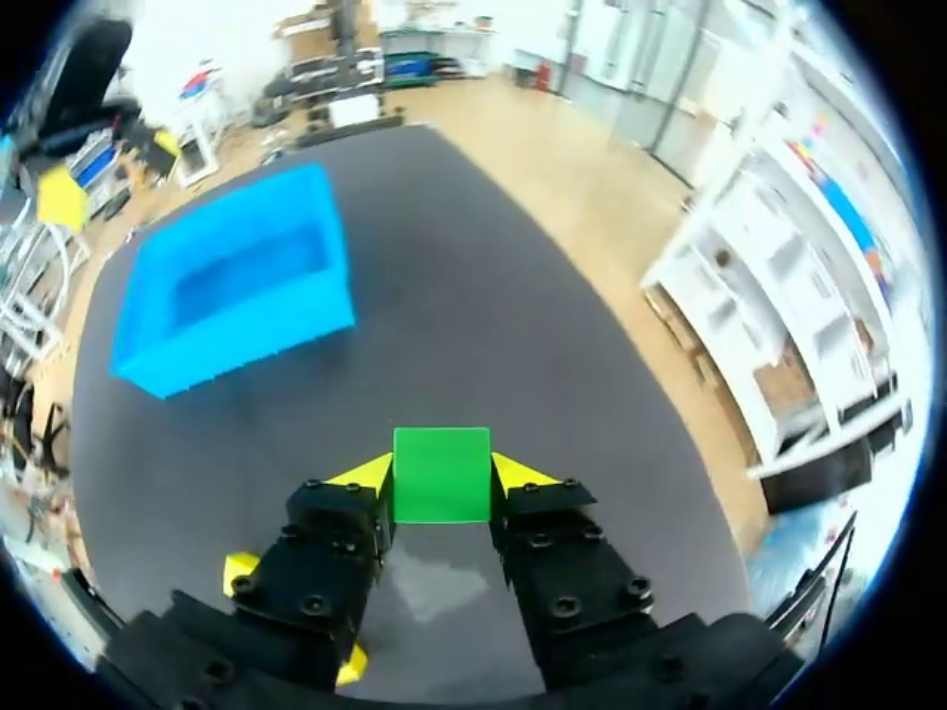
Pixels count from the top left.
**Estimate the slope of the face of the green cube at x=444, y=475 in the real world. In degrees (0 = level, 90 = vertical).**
5 degrees

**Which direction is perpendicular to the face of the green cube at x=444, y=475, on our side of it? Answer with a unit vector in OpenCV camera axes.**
[0.07, -0.38, -0.92]

